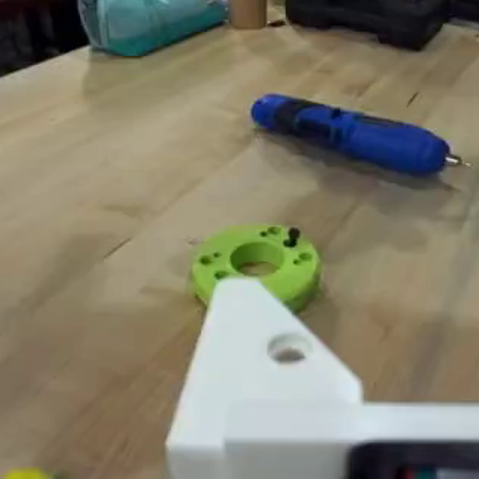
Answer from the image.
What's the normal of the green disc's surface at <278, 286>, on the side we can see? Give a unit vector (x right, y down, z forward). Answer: (-0.06, -0.78, -0.62)
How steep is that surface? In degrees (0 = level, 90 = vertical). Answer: 1 deg.
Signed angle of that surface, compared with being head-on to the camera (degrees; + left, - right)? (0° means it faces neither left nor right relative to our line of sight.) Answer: 2
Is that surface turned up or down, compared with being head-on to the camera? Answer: Up.
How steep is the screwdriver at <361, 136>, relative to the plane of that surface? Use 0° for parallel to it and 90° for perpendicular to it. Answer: 0 deg.
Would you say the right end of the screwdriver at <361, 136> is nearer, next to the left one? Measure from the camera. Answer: Yes.
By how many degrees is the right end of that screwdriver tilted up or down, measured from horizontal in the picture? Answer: Down by 16 deg.
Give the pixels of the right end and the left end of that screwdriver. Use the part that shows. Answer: <468, 166> and <252, 105>
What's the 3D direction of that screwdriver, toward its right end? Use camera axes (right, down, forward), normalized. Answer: (0.82, 0.32, -0.48)
